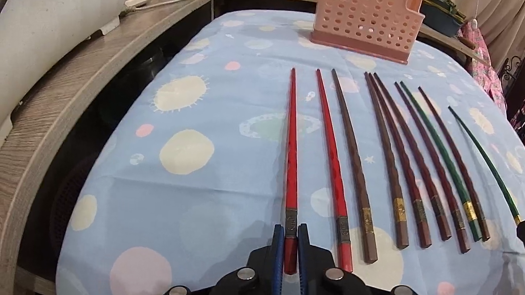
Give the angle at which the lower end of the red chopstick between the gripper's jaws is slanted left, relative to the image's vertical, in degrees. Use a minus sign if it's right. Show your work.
Ends: lower (290, 274); upper (293, 68)
Result: 1
